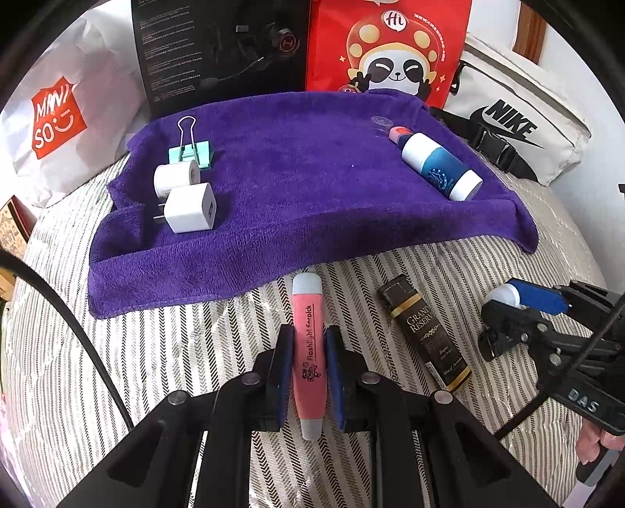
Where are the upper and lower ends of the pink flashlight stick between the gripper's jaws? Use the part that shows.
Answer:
x=307, y=272 and x=311, y=440
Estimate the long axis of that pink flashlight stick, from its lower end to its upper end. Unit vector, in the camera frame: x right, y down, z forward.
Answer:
x=-0.03, y=-0.87, z=0.49
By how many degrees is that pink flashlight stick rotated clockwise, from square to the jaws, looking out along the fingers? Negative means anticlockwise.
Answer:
-2
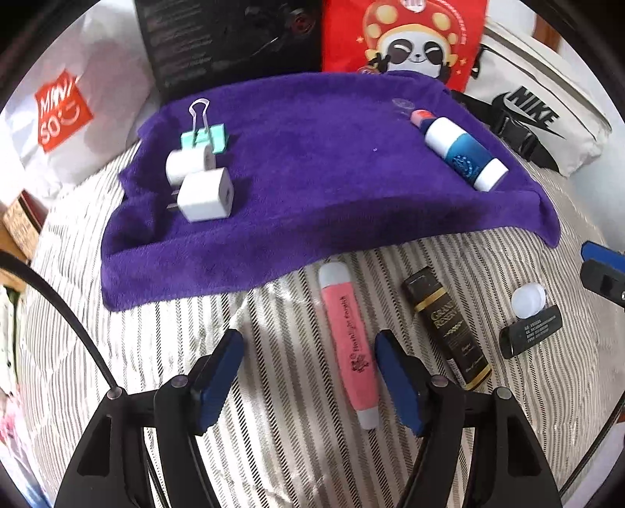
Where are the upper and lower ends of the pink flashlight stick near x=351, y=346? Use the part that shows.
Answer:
x=330, y=262 and x=370, y=428
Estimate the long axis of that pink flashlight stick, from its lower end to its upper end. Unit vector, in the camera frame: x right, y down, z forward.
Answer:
x=-0.21, y=-0.87, z=0.45
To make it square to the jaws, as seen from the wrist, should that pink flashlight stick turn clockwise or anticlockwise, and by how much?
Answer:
Turn it clockwise by 15 degrees
